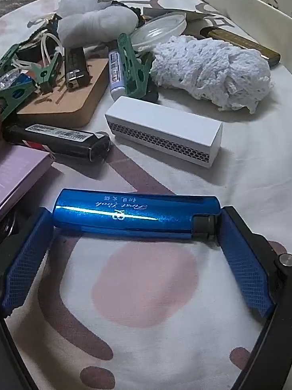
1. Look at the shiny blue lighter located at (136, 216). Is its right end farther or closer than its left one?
Closer.
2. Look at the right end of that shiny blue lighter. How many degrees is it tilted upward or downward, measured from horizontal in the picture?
5° downward.
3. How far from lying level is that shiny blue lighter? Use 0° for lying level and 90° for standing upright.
4°.
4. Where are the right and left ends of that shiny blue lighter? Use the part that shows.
(221, 220) and (52, 206)
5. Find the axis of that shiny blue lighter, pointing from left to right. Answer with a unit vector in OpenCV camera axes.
x=0.98, y=0.06, z=-0.16
